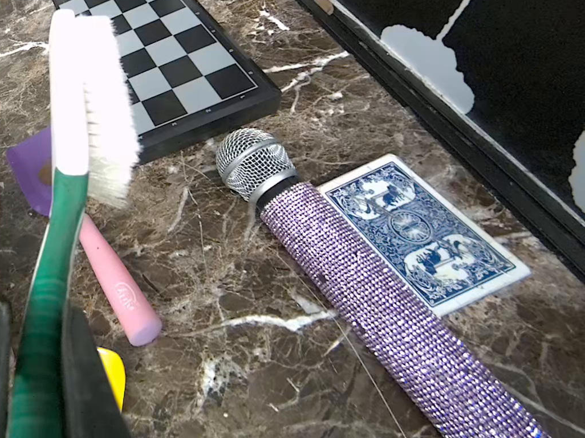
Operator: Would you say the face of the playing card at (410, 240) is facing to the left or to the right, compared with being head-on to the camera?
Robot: Right.
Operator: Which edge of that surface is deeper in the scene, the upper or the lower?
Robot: Upper.
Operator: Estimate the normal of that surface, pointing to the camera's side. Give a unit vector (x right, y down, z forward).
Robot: (0.18, -0.41, -0.89)
